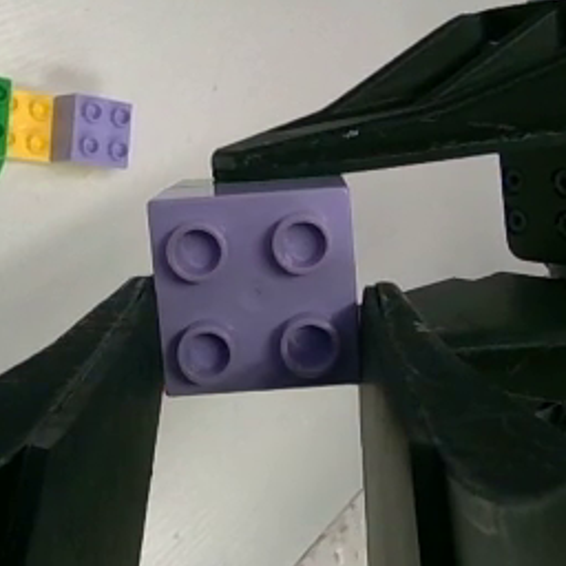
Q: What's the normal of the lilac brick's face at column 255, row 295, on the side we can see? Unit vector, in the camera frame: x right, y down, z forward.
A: [0.07, 0.17, -0.98]
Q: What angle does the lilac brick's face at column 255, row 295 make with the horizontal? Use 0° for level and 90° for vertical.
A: 42°
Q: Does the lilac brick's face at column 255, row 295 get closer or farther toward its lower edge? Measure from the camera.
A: farther
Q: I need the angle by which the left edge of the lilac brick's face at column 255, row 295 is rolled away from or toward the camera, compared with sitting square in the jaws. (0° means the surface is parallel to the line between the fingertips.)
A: toward the camera by 5°
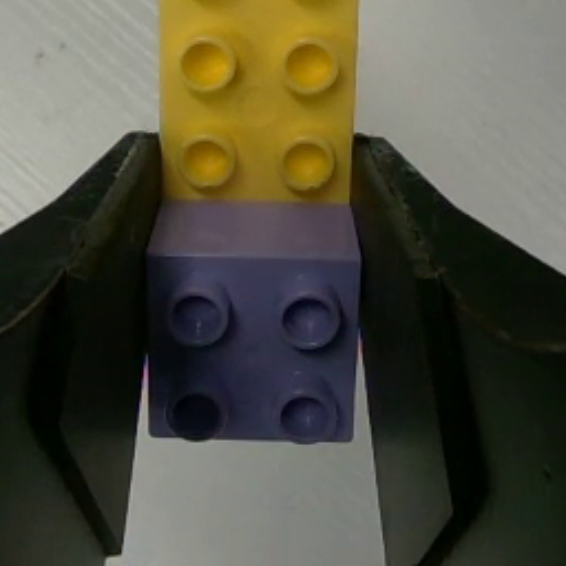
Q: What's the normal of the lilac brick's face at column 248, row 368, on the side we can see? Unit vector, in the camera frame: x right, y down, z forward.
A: [0.03, 0.43, -0.90]
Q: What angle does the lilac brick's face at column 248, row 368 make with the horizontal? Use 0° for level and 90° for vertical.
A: 15°
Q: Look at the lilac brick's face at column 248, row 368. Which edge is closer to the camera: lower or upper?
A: the upper edge
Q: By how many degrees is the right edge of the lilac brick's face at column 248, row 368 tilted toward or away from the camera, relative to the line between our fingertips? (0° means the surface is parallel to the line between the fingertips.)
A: away from the camera by 1°
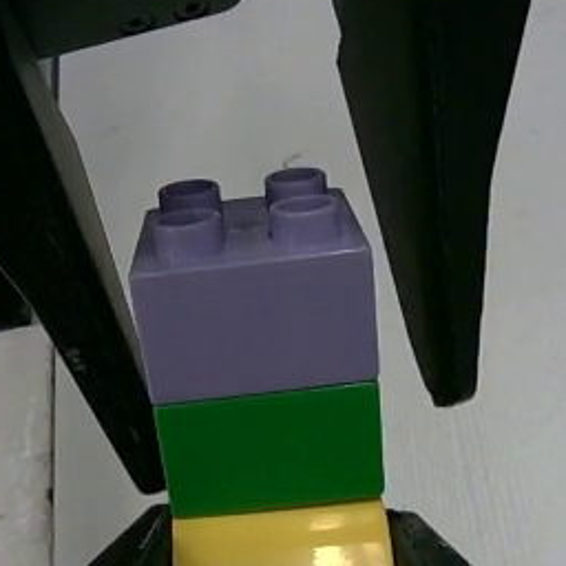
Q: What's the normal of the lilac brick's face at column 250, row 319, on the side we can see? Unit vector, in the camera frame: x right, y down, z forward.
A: [0.07, 0.34, -0.94]
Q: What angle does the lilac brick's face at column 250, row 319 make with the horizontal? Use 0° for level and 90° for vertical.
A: 50°
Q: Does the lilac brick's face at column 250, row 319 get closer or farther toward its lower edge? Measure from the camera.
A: farther
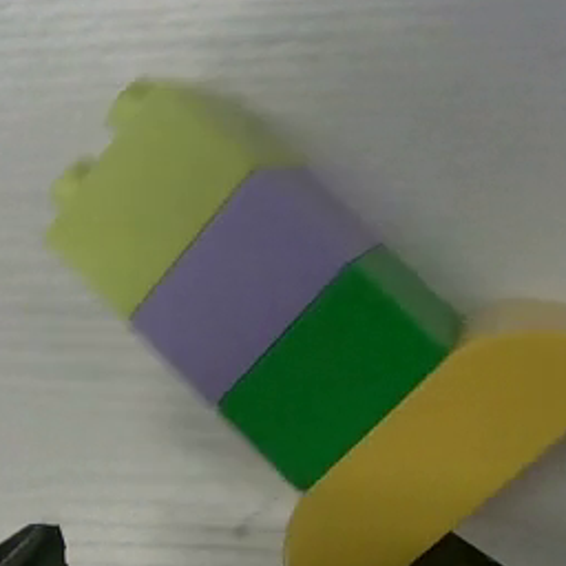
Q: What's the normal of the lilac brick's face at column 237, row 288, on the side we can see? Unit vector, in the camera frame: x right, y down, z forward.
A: [-0.25, 0.07, -0.97]
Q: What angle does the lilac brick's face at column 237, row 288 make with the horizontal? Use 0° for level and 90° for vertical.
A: 3°
